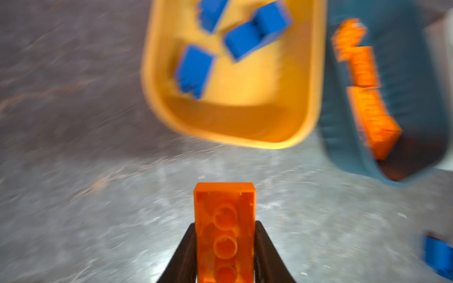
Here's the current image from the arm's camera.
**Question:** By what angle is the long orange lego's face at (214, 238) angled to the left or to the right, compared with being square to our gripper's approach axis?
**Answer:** 7 degrees left

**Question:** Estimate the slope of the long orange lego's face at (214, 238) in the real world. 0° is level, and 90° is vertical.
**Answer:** 19 degrees

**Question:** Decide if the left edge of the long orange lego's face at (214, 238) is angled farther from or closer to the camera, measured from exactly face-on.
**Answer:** Farther

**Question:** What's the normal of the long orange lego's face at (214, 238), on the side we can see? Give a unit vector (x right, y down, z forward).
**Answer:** (-0.08, 0.01, -1.00)

